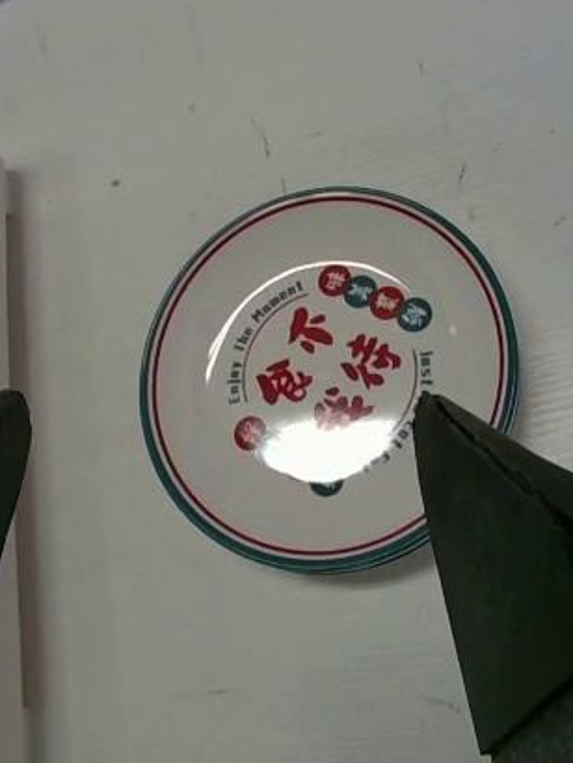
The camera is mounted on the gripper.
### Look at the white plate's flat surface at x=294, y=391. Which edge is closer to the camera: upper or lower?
Lower

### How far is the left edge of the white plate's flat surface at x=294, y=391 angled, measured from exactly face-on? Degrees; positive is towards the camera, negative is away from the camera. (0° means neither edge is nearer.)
-20

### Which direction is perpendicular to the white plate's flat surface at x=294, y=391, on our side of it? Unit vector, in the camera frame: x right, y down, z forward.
x=-0.34, y=-0.23, z=-0.91

